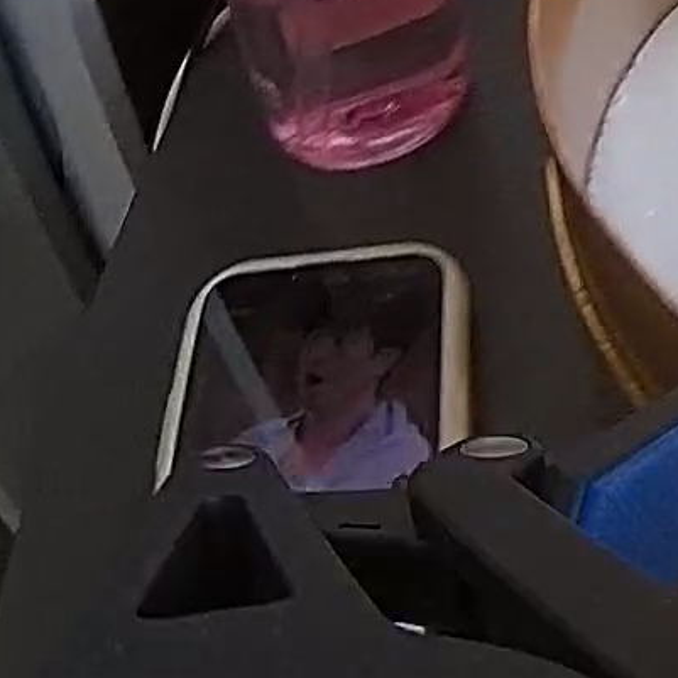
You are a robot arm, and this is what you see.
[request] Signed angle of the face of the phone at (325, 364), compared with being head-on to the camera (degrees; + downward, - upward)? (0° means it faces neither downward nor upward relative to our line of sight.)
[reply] -42
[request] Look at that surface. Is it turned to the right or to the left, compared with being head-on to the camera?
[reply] left
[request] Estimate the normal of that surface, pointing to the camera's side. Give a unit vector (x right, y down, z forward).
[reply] [-0.29, -0.66, -0.69]
